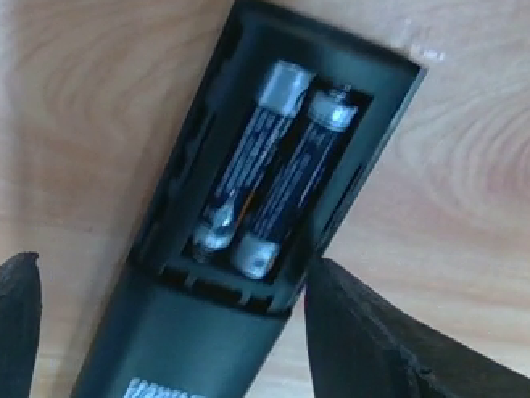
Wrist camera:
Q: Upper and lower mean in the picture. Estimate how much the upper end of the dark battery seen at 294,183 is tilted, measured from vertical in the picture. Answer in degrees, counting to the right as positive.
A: 29
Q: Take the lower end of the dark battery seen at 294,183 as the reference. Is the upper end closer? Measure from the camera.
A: Yes
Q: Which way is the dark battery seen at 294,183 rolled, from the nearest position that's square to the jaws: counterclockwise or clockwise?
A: CW
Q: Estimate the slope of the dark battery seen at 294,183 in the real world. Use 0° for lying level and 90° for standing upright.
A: 3°
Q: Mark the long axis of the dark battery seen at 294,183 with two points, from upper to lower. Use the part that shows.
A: 345,89 and 243,274
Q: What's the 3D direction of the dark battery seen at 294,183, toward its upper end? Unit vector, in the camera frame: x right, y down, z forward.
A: x=0.44, y=-0.82, z=-0.36
